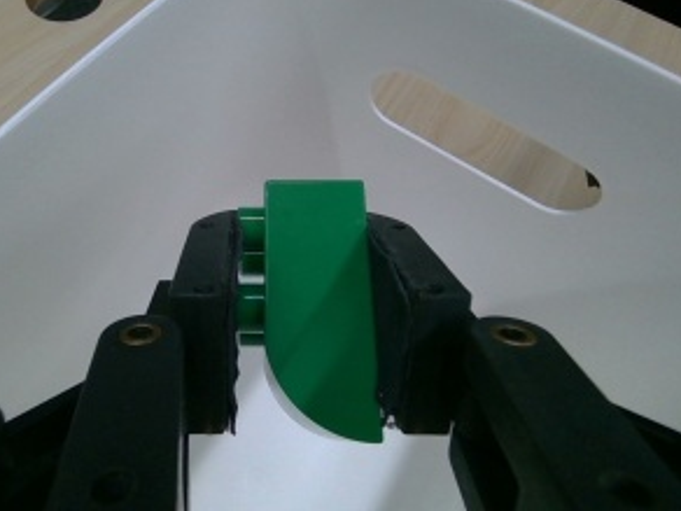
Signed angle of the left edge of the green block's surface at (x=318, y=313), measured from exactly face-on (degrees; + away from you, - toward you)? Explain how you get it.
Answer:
Normal (right, down, forward): [0.11, -0.32, -0.94]
Result: -4
